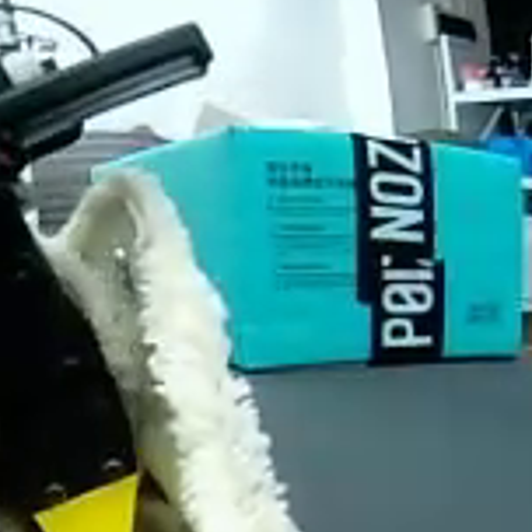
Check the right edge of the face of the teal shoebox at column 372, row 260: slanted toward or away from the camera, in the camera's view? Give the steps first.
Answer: Normal (right, down, forward): [0.43, 0.08, -0.90]
Result: Away.
